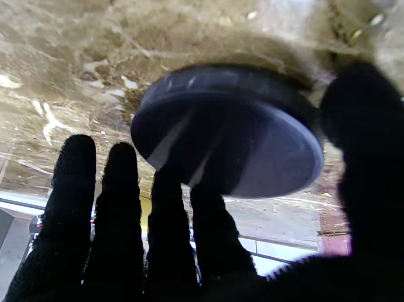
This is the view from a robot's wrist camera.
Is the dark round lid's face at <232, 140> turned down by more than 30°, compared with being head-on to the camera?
yes
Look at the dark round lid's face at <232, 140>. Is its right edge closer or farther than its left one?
closer
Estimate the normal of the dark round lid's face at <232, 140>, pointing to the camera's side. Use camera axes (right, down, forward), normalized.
x=-0.17, y=0.78, z=-0.60
